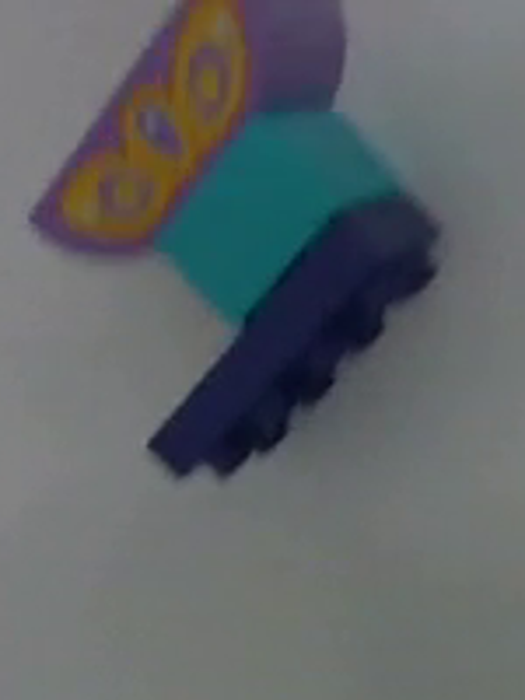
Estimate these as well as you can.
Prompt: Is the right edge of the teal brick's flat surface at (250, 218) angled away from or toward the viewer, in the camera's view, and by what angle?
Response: 26° toward

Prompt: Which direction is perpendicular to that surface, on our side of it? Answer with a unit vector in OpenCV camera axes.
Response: [-0.42, 0.18, -0.89]

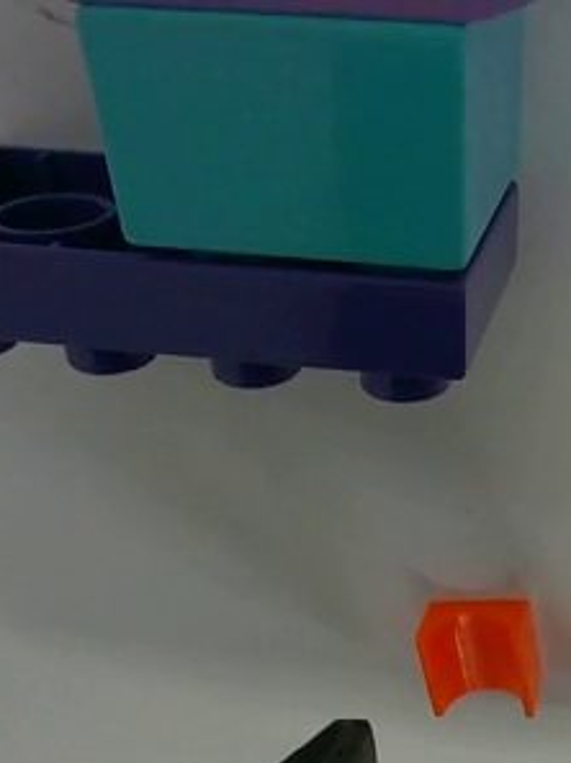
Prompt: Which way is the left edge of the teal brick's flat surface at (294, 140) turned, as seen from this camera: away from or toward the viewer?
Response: away

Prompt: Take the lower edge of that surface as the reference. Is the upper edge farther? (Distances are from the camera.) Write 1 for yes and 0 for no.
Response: 0

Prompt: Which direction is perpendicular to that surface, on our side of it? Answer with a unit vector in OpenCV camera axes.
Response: [-0.30, 0.44, -0.84]

